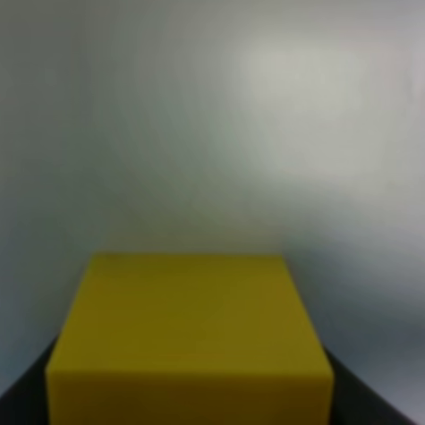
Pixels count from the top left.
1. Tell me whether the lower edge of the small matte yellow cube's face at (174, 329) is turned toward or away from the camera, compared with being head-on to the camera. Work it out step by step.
Normal (right, down, forward): x=0.05, y=-0.90, z=-0.43
Result: Toward.
